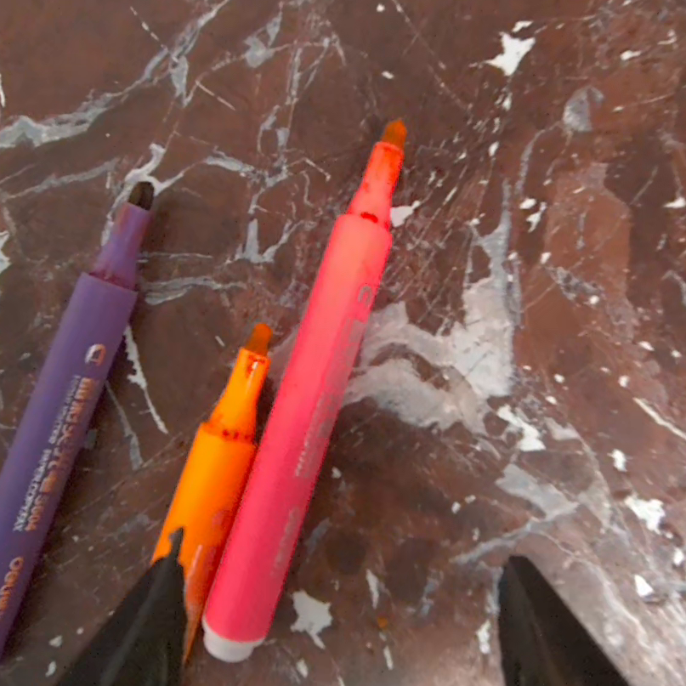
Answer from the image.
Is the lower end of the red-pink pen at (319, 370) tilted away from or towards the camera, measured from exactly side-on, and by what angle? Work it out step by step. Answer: Ends: lower (224, 660); upper (400, 121)
Axis, upper to lower (right, down, forward): x=-0.33, y=0.94, z=-0.01
Result: 3° away
